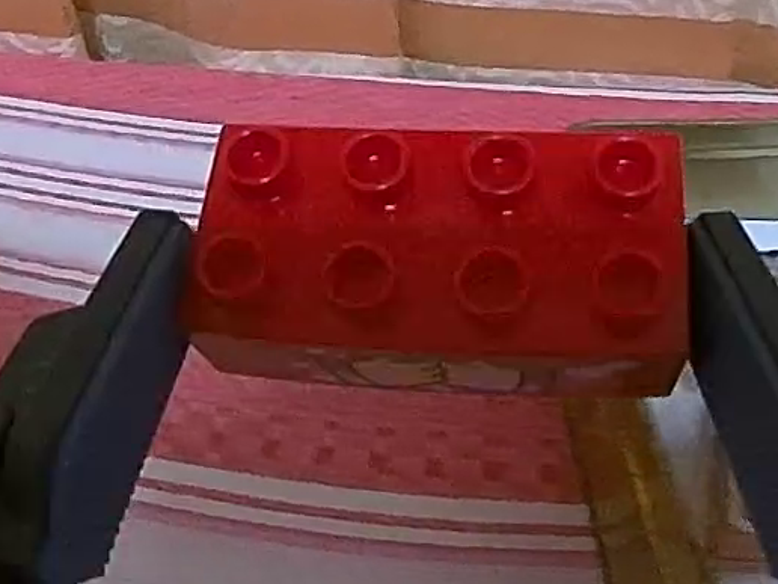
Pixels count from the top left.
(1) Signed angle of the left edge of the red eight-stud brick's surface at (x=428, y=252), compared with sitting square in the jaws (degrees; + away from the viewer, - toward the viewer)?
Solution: 2
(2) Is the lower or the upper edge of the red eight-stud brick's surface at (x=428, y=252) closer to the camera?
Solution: lower
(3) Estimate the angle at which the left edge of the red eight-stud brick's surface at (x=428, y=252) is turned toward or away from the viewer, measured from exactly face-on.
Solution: 2 deg away
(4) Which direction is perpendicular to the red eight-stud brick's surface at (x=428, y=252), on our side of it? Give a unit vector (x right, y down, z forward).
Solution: [-0.07, -0.30, -0.95]
